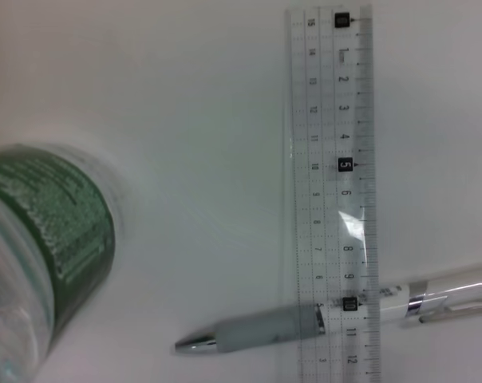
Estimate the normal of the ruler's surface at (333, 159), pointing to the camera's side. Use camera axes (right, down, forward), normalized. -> (0.00, 0.15, -0.99)
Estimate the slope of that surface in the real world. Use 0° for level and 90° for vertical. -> 0°
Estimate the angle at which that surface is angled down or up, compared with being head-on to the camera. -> 5° down
